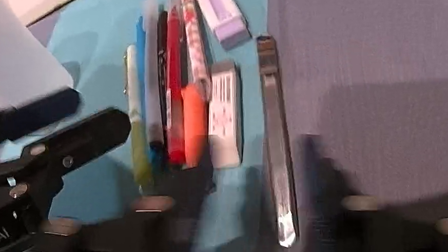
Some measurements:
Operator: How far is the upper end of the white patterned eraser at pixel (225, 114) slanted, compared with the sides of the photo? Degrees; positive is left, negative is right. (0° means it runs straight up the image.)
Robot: 1
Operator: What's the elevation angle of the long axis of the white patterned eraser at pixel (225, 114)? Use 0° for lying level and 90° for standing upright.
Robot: 5°
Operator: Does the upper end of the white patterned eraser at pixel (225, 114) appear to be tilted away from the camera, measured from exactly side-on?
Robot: yes
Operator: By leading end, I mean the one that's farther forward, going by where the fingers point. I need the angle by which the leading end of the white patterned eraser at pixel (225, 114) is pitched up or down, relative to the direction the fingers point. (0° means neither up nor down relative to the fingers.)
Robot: up by 41°
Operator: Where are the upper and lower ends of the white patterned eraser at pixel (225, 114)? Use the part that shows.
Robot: (224, 60) and (227, 168)
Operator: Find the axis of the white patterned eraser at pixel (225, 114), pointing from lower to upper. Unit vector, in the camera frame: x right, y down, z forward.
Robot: (-0.02, -0.92, 0.38)
